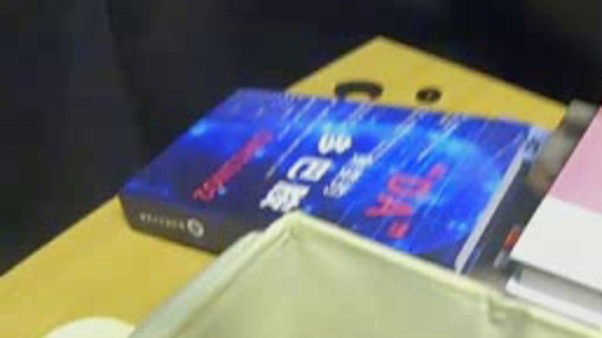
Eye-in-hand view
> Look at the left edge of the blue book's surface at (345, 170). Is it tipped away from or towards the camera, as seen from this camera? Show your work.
Normal (right, down, forward): [-0.16, -0.83, -0.53]
Result: Away.
